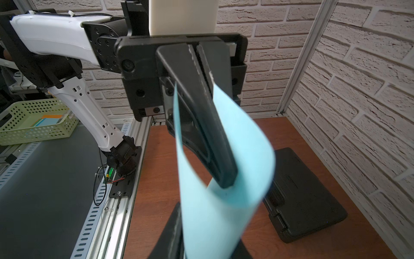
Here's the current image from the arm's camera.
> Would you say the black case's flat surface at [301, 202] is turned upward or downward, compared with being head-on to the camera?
Up
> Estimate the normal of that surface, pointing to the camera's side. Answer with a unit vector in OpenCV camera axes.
(0.02, -0.72, -0.69)
